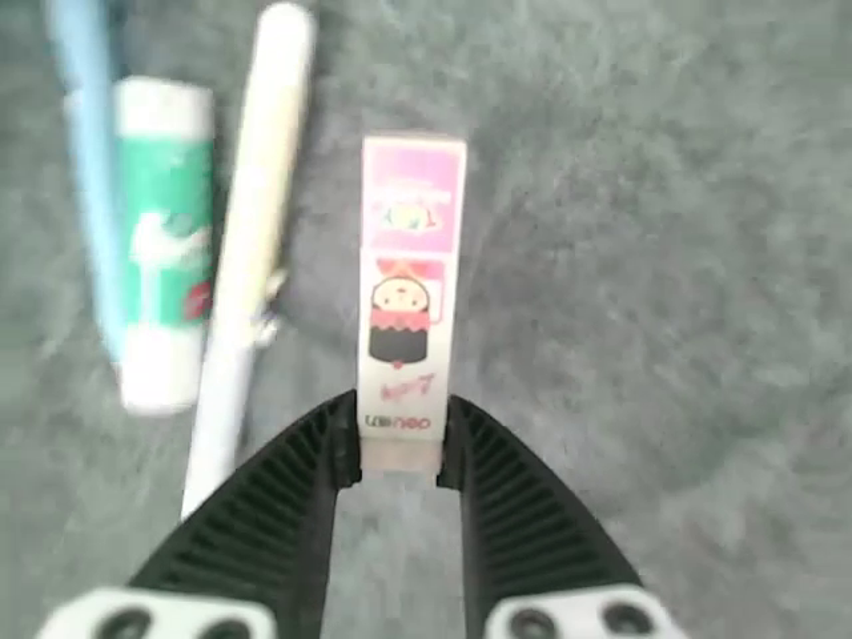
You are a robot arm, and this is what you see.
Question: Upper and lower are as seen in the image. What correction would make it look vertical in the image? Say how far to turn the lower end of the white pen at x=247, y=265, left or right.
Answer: turn it 10° right

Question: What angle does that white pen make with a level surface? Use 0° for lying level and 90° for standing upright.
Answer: 2°

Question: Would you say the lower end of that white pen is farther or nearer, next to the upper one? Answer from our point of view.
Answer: farther

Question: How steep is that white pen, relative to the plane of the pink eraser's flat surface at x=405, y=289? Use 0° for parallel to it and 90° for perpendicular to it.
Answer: 2°

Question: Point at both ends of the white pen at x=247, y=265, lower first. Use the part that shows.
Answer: x=202, y=521 and x=292, y=2

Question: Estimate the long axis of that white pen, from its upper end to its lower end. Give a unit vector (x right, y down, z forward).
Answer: x=-0.25, y=0.93, z=0.28

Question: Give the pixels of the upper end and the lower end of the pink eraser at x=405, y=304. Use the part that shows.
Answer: x=413, y=135 and x=398, y=471

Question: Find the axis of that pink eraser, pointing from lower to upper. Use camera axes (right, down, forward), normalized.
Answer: x=0.05, y=-0.95, z=-0.31

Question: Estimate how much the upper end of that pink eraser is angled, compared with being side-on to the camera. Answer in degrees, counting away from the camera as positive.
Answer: -18

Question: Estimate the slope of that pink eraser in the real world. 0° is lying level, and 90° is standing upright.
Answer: 3°

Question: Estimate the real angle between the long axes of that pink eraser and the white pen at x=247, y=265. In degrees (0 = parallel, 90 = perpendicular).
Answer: 11°

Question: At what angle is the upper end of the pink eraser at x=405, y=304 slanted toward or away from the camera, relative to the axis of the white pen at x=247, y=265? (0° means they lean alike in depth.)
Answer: 1° toward

